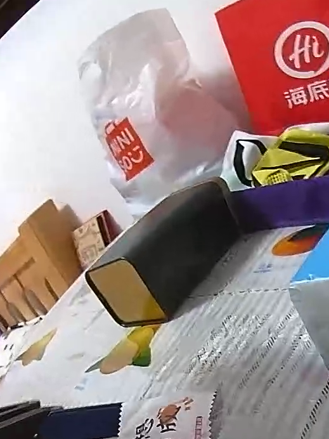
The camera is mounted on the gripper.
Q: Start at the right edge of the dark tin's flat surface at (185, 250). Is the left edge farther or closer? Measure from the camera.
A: closer
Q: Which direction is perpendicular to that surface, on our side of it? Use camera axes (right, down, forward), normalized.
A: (0.60, -0.16, -0.78)
